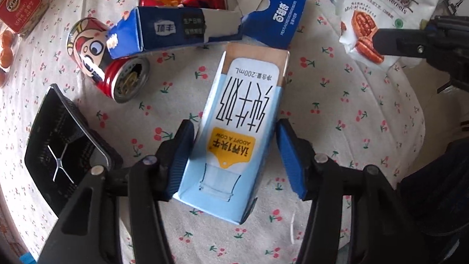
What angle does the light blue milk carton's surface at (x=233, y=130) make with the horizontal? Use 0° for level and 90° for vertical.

14°

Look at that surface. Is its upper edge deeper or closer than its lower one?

Deeper

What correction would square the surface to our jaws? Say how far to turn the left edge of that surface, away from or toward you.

Turn it 9° toward me

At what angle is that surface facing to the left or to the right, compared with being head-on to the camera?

9° left

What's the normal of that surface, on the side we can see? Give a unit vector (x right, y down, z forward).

(-0.15, -0.15, -0.98)

